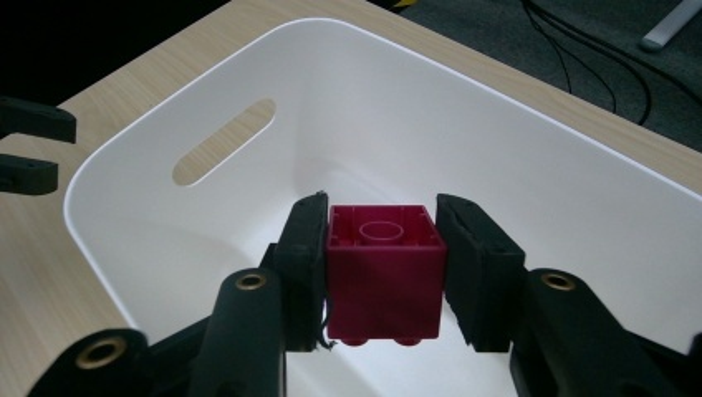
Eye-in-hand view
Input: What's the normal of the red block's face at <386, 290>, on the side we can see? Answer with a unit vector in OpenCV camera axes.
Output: x=0.03, y=0.26, z=-0.97
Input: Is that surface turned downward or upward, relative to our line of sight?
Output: downward
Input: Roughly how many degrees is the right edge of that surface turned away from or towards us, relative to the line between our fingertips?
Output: away from us by 1 degree
